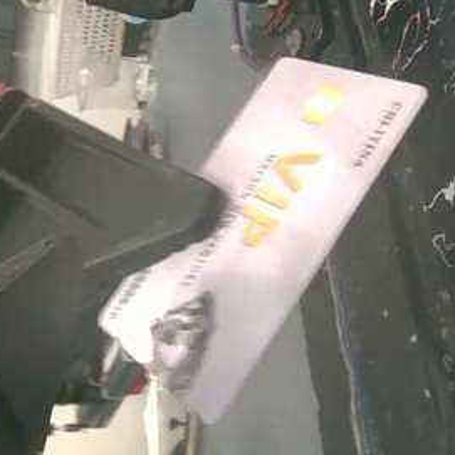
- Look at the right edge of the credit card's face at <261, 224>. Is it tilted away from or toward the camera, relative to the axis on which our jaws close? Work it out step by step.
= Normal (right, down, forward): [-0.59, -0.42, -0.69]
Line between the fingertips: [1.00, 0.00, -0.07]
Result: toward
